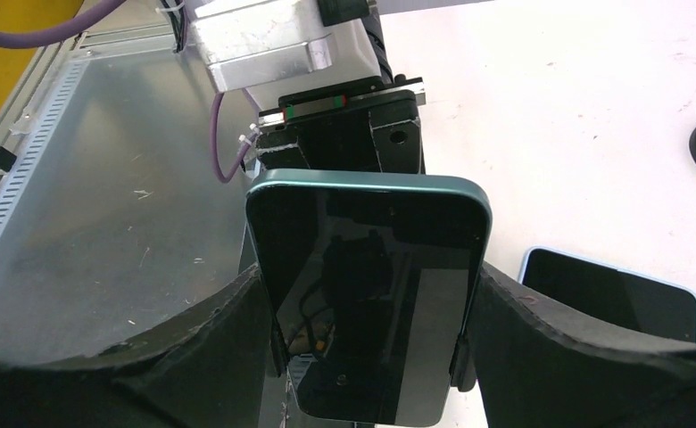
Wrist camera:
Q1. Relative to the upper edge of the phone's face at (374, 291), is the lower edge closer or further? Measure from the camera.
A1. further

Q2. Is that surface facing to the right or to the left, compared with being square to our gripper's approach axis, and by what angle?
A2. 4 deg to the left

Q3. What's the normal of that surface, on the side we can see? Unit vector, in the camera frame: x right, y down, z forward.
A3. (-0.12, 0.53, -0.84)

